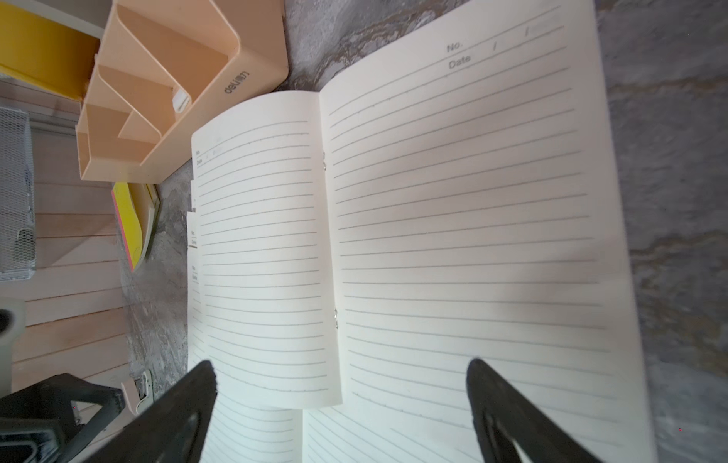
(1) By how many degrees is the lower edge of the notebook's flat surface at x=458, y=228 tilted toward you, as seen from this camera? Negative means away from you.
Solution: -1
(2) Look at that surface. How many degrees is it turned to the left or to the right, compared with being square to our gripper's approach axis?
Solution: Left by 40°.
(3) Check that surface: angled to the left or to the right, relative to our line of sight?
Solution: Left.
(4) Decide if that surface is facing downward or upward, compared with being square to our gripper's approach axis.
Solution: Up.
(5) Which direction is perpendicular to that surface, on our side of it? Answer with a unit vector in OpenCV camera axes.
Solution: [-0.55, 0.03, -0.83]
